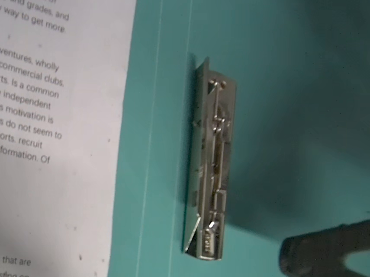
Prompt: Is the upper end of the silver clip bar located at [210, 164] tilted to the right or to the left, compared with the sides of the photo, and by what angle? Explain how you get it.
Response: Ends: upper [219, 56]; lower [202, 259]
Result: 5 deg right.

